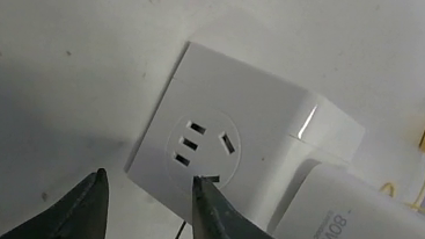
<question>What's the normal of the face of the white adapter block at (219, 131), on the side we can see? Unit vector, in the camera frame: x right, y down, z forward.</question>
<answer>(-0.49, -0.21, -0.85)</answer>
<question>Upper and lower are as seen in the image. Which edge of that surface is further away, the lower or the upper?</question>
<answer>the upper edge</answer>
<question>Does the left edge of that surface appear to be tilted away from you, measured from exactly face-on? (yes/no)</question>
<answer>yes</answer>
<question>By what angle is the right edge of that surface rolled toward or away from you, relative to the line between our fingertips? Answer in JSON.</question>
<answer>{"direction": "toward", "degrees": 34}</answer>
